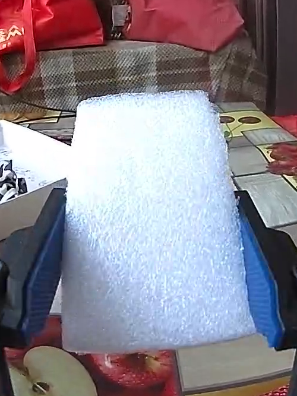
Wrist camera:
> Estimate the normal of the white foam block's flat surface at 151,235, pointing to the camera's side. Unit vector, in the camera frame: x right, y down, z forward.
[-0.07, -0.41, -0.91]
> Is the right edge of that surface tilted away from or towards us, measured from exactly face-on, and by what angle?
towards us by 4°
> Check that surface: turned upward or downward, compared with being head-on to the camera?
upward
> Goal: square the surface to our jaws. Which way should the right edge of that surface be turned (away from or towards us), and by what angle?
turn it away from us by 4°
